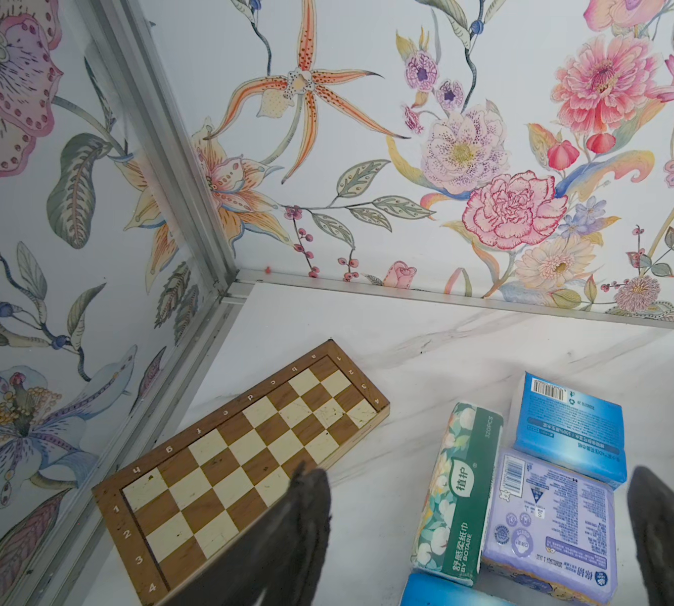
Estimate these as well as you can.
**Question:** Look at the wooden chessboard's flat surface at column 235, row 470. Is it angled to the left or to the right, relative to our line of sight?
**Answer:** left

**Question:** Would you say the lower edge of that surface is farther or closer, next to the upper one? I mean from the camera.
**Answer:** closer

